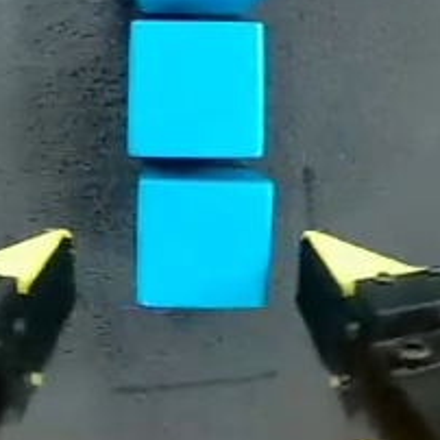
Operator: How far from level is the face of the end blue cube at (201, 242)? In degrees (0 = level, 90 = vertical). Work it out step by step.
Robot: Normal (right, down, forward): (0.09, 0.23, -0.97)
Up: (0.10, 0.23, -0.97)
Result: 1 degree
